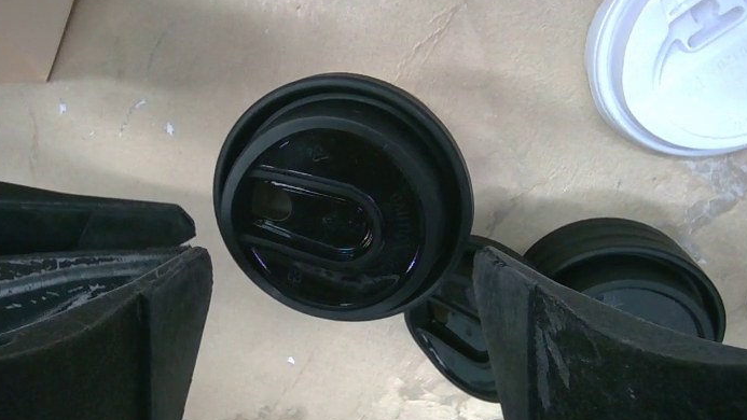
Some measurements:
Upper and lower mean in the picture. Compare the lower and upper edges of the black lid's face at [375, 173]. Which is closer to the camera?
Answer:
the upper edge
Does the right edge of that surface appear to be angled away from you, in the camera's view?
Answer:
no
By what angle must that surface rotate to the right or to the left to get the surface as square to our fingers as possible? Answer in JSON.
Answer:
{"turn": "right", "degrees": 14}
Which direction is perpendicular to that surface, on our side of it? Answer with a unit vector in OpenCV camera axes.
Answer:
(-0.16, 0.36, -0.92)
